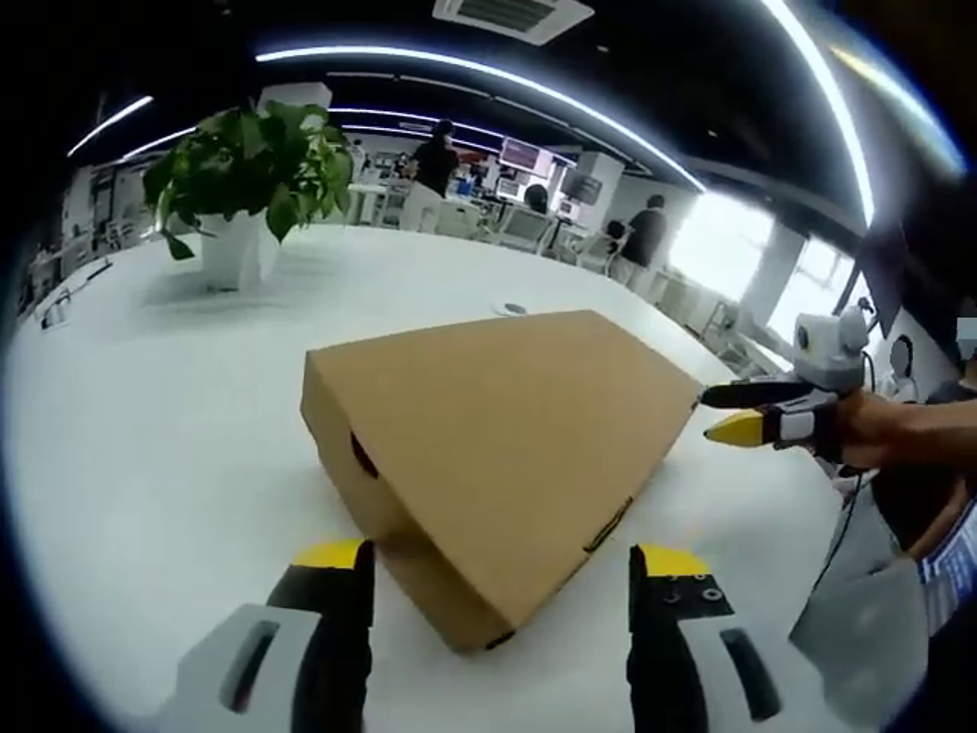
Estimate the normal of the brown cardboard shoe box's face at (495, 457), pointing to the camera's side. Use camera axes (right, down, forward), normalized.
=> x=0.27, y=-0.80, z=-0.53
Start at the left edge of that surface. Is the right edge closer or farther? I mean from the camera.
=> Farther.
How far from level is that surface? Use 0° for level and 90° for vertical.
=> 2°.
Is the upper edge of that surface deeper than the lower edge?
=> Yes.
